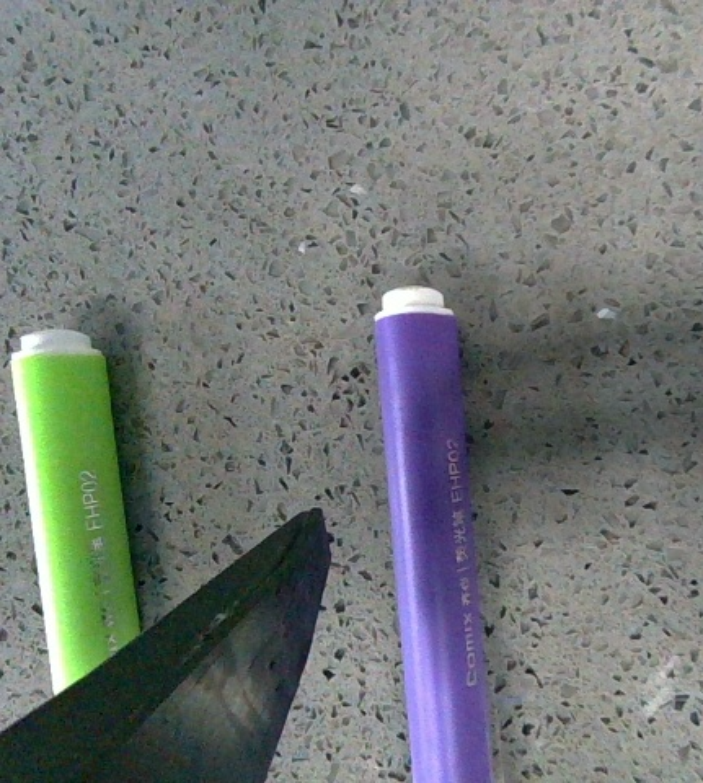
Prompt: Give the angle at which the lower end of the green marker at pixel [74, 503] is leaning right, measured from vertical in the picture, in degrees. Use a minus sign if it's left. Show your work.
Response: Ends: lower [99, 679]; upper [50, 330]
Result: 8

